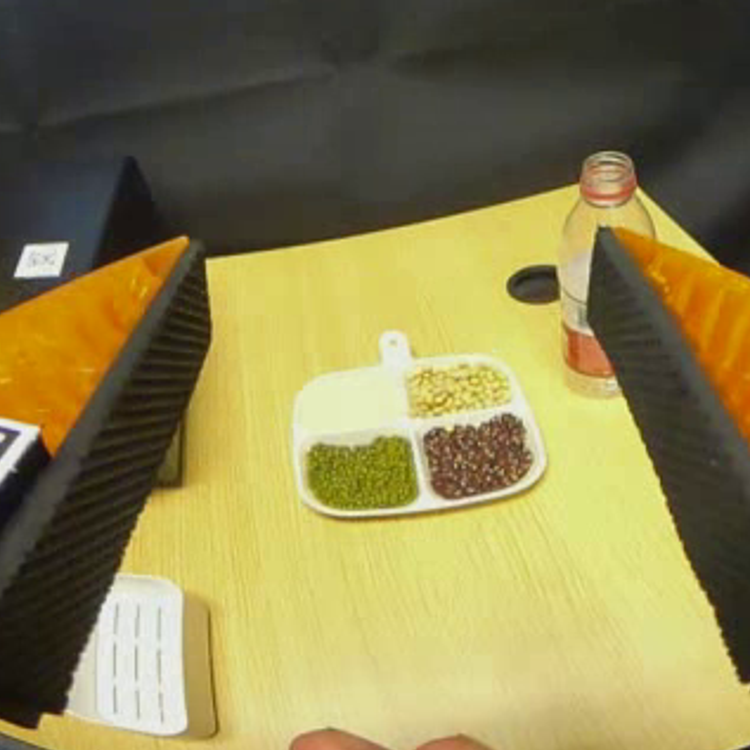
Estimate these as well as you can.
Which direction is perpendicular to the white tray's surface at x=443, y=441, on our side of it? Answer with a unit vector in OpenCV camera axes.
x=-0.18, y=-0.60, z=-0.78
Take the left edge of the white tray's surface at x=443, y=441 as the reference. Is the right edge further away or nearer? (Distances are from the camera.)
nearer
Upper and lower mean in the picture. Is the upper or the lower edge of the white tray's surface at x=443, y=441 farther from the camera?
the upper edge
